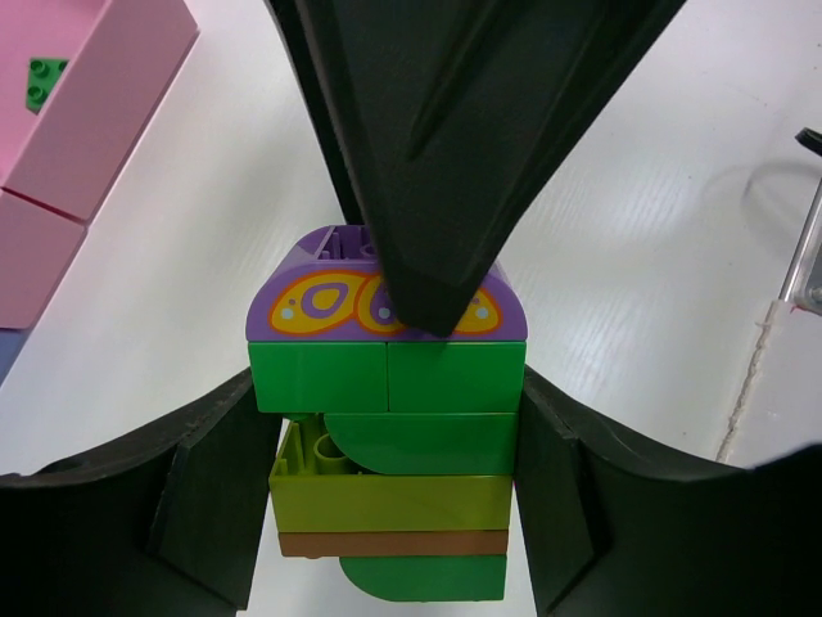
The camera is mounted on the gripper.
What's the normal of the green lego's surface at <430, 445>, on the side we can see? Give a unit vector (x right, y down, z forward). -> [0.00, 0.37, -0.93]
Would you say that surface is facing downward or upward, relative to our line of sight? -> down
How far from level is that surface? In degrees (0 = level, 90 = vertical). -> 27°
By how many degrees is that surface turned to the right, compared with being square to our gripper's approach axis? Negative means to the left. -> 0
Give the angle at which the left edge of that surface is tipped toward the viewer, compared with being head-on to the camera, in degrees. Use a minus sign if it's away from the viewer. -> 2
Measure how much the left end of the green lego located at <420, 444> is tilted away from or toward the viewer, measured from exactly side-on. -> toward by 2°
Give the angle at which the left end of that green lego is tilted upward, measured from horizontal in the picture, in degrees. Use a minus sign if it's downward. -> 2
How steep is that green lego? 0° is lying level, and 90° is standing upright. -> 1°
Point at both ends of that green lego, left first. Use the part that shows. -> <323, 440> and <518, 447>
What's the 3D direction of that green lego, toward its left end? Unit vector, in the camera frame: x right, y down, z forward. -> [-1.00, -0.04, -0.01]
